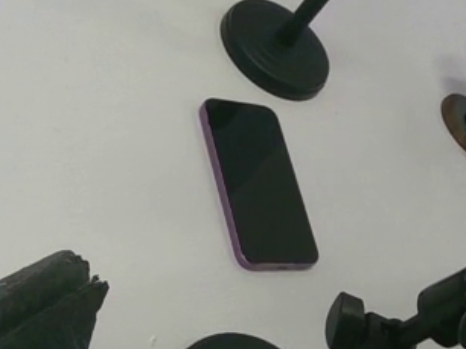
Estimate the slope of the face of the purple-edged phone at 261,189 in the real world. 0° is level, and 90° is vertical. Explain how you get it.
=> Normal (right, down, forward): (0.48, -0.51, -0.71)
Up: (0.48, -0.53, -0.70)
Result: 1°
